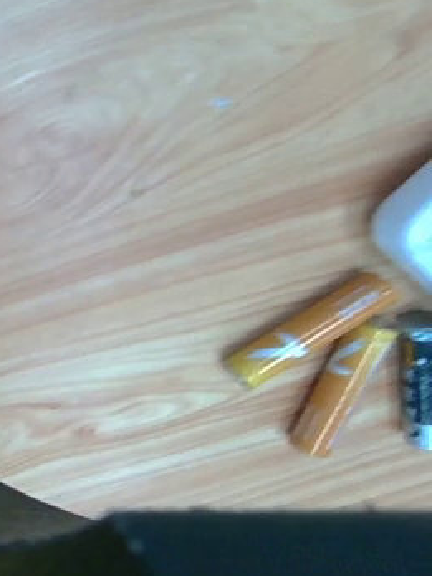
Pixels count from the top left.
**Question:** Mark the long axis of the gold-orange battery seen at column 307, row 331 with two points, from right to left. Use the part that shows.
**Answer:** column 389, row 284 and column 234, row 374

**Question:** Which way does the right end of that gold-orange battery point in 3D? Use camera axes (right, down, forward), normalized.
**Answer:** (0.79, -0.59, 0.17)

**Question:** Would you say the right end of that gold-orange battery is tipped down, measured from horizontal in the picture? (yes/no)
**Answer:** No

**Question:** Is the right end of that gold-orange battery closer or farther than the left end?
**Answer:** Farther

